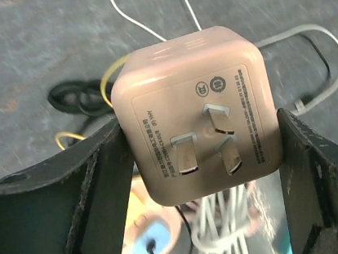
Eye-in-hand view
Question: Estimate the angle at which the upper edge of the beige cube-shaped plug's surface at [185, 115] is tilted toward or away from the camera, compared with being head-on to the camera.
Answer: 22 deg toward the camera

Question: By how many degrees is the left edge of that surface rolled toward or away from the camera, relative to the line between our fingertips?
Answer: 7 deg toward the camera

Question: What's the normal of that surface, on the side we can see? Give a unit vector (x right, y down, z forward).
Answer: (0.00, 0.40, -0.92)

